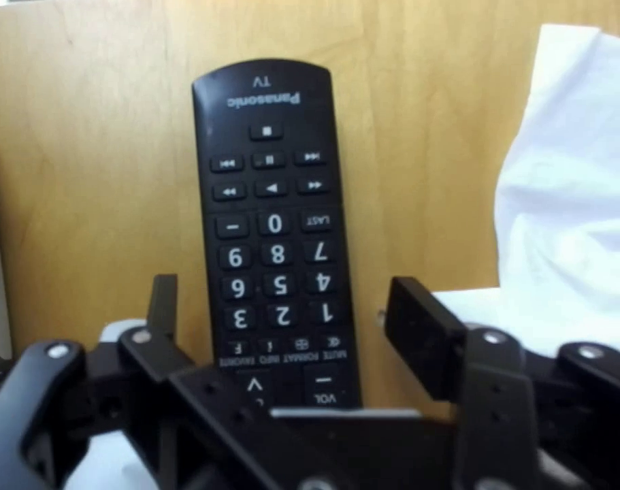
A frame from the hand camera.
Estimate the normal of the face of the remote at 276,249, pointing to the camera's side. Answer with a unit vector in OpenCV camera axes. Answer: [0.21, -0.06, -0.98]
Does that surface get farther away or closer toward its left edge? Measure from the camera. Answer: Closer.
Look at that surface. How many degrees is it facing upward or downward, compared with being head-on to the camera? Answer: Upward by 3°.
